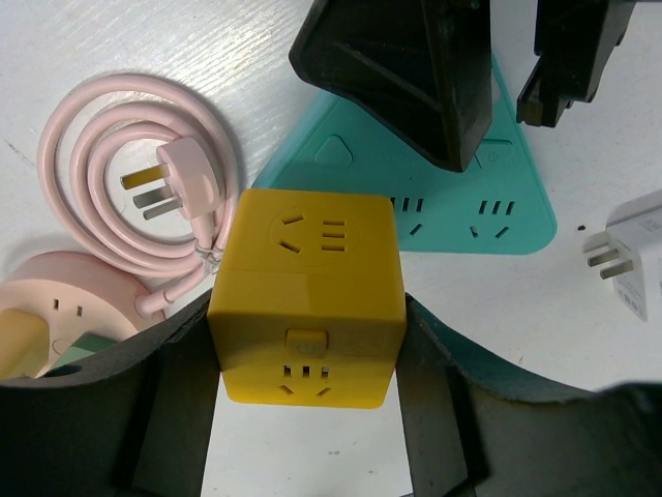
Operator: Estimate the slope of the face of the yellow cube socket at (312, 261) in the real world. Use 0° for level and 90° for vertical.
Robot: 74°
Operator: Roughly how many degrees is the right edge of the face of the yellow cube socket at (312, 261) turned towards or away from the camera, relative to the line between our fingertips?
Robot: Away from the camera by 3°
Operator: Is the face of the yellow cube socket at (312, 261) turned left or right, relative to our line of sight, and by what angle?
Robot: Right by 2°
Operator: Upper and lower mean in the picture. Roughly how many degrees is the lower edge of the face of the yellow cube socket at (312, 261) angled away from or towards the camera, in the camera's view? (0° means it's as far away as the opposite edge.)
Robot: Towards the camera by 43°
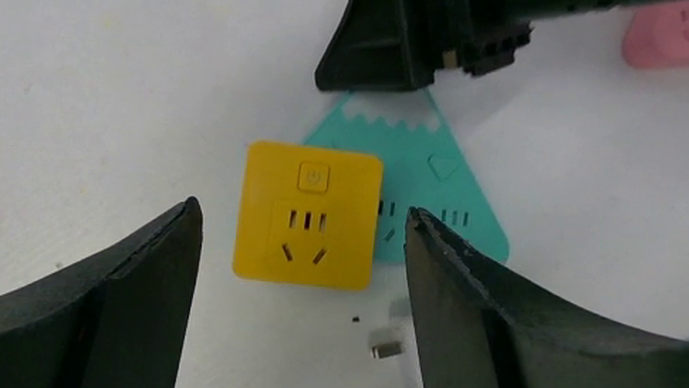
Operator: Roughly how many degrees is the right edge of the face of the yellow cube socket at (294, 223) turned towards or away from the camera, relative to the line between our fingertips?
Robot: Away from the camera by 4°
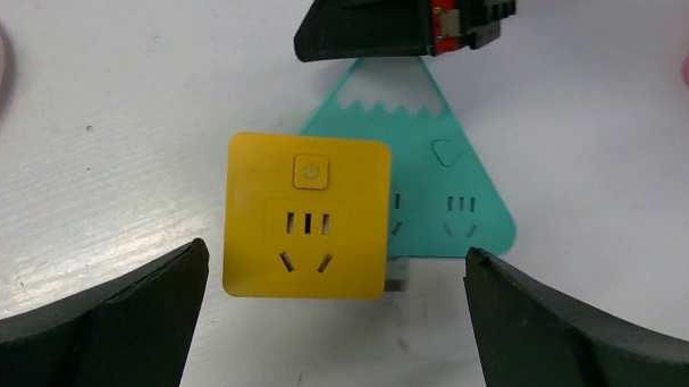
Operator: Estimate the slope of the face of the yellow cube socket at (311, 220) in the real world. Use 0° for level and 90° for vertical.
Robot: 4°
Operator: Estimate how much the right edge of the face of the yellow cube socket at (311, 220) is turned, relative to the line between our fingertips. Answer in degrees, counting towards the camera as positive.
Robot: -10
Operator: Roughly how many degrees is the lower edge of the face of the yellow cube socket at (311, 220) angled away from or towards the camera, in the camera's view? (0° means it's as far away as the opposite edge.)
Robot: Towards the camera by 2°
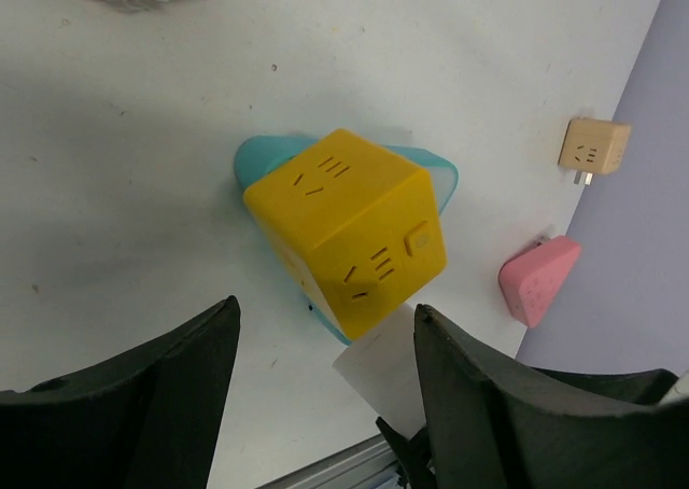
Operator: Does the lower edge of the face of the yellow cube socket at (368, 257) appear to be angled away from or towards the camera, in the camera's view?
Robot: Away from the camera
